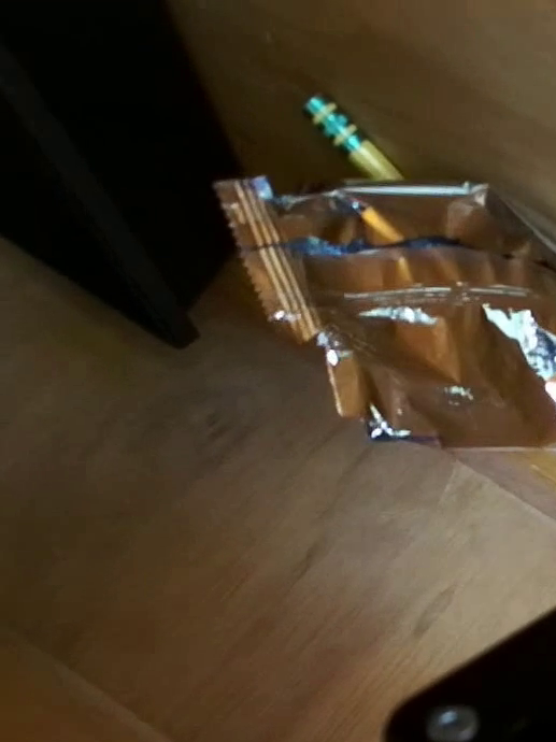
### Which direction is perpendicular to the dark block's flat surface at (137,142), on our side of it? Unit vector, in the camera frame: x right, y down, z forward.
[0.86, 0.30, -0.40]

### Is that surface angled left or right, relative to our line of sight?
right

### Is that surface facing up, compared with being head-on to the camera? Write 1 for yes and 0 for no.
0

